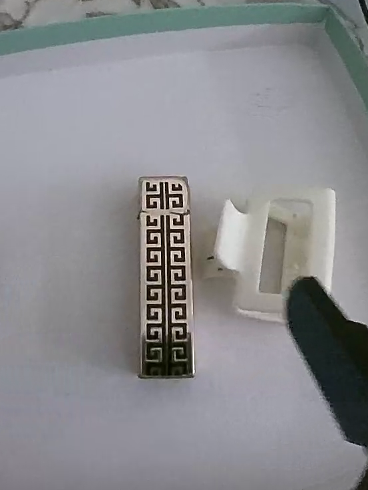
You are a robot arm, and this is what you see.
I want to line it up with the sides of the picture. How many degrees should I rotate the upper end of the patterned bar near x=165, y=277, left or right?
Turn it right by 3 degrees.
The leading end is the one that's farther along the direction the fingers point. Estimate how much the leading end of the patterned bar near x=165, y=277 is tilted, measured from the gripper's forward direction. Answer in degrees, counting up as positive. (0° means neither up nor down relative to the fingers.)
48
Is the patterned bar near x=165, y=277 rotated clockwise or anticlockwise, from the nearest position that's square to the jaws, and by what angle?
Anticlockwise by 1 degree.
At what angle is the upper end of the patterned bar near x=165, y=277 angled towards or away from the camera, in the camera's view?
Away by 12 degrees.
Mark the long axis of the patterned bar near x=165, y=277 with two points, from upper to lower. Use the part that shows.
x=160, y=176 and x=169, y=377
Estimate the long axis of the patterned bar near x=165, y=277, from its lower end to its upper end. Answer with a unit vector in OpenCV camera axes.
(-0.07, -0.96, 0.27)
